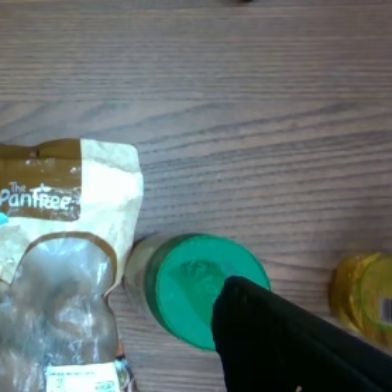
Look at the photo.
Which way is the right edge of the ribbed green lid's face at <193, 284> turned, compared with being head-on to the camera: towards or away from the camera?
Away.
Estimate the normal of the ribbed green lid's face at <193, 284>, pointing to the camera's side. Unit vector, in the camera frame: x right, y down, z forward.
(0.36, -0.07, -0.93)
